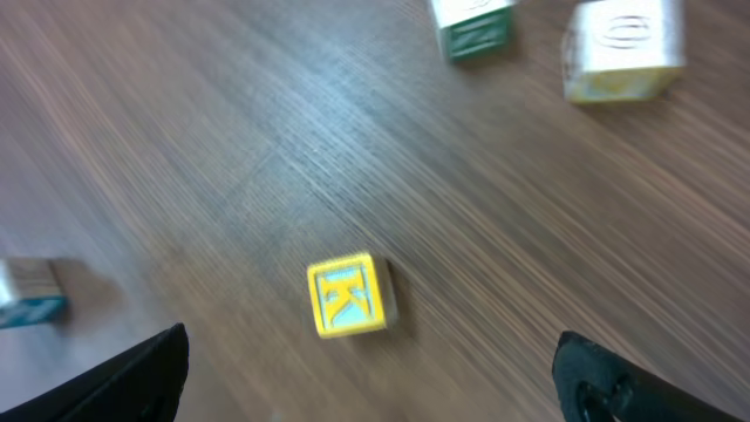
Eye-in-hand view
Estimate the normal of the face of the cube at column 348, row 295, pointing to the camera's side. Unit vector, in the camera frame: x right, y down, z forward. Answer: x=-0.22, y=-0.09, z=-0.97
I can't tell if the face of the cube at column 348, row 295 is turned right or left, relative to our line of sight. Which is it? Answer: left
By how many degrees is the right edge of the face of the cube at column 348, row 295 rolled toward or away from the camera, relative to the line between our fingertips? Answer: toward by 13 degrees
